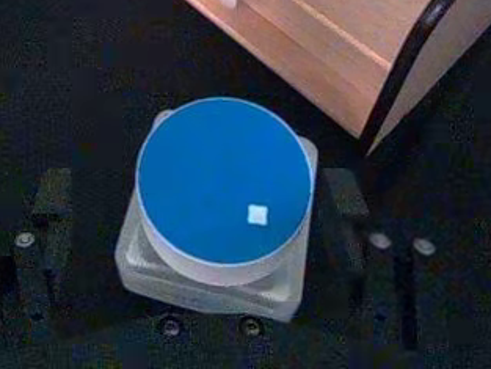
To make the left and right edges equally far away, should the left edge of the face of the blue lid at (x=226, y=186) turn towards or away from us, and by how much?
Turn it 1° away from us
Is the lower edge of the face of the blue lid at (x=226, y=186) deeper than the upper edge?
No
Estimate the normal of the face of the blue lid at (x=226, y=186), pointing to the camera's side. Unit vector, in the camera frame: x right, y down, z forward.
x=0.04, y=-0.36, z=-0.93
